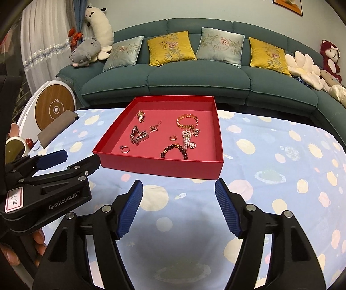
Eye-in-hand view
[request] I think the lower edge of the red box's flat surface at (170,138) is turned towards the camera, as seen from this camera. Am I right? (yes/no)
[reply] Yes
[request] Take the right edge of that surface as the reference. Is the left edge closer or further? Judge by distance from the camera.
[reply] Further
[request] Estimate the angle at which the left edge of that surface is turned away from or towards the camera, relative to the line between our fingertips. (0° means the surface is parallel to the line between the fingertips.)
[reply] Away from the camera by 4 deg
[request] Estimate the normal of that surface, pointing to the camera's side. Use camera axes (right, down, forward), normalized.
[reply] [-0.09, -0.71, -0.70]
